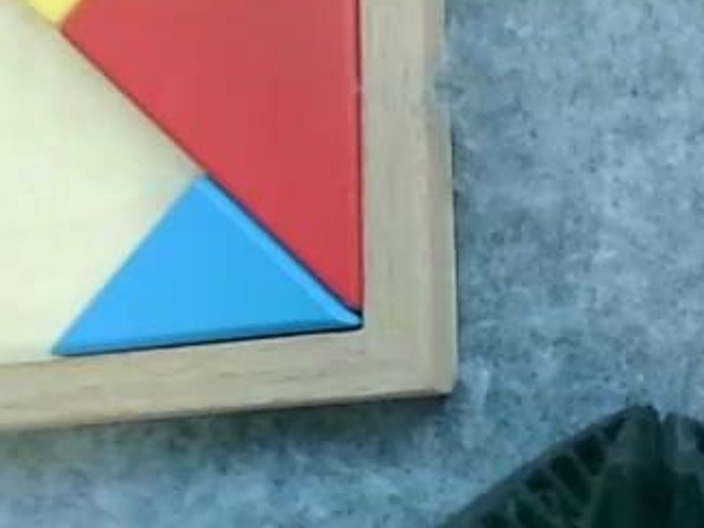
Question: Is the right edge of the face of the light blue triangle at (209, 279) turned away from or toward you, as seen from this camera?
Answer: Toward.

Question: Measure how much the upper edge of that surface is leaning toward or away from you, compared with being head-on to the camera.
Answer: Away by 8 degrees.

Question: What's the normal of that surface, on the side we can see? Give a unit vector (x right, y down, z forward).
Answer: [-0.49, -0.13, -0.86]

